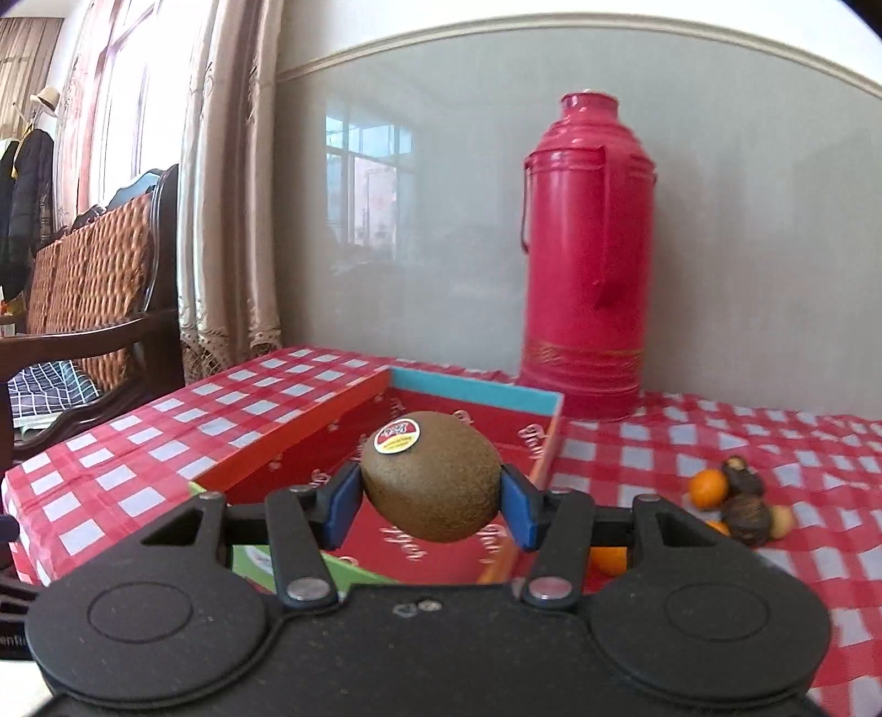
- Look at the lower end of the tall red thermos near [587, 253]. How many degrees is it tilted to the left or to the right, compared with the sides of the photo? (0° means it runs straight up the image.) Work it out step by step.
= Ends: lower [570, 417]; upper [588, 91]
Result: 3 degrees to the left
